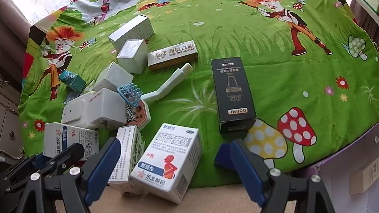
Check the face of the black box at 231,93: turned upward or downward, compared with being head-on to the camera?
up
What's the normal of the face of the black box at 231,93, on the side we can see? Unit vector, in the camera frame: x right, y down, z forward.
[-0.16, -0.43, -0.89]
